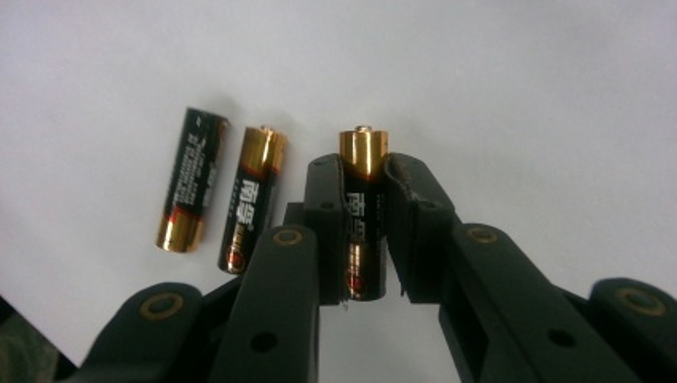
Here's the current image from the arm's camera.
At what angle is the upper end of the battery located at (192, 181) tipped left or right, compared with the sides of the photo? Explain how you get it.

Ends: upper (208, 113); lower (176, 252)
Result: 13° right

